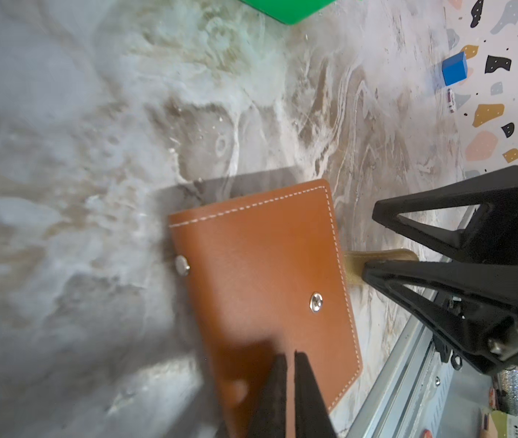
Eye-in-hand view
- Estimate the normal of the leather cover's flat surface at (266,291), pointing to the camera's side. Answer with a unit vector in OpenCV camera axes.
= [0.57, -0.08, -0.82]
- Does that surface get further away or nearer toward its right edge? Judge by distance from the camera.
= Further away.
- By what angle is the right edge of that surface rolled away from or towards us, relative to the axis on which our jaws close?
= Away by 42°.
